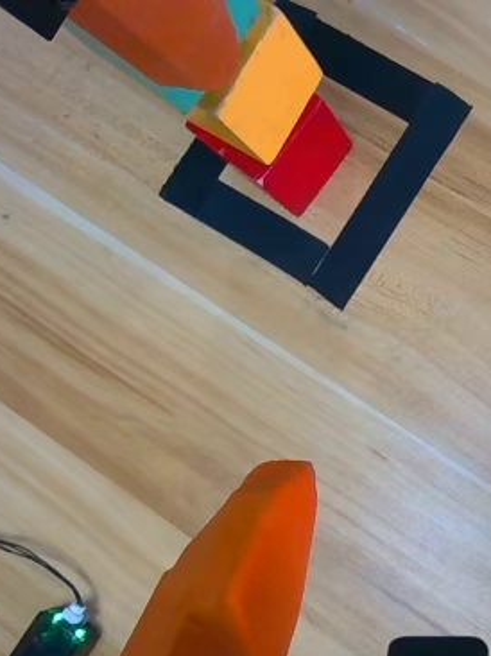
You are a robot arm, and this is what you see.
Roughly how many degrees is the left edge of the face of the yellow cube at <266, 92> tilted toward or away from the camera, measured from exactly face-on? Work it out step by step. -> Normal (right, down, forward): x=0.68, y=0.49, z=-0.54
Result: 47 degrees toward
